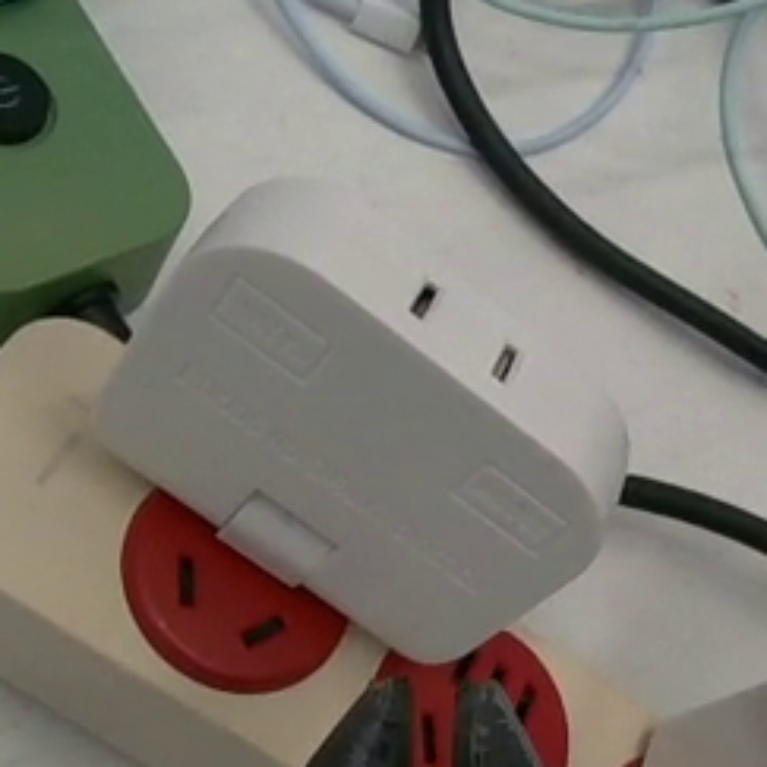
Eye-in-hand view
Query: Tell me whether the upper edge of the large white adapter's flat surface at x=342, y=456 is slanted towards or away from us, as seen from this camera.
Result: Towards
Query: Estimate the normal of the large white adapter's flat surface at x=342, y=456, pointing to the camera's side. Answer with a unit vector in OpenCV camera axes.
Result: x=-0.32, y=0.61, z=-0.72
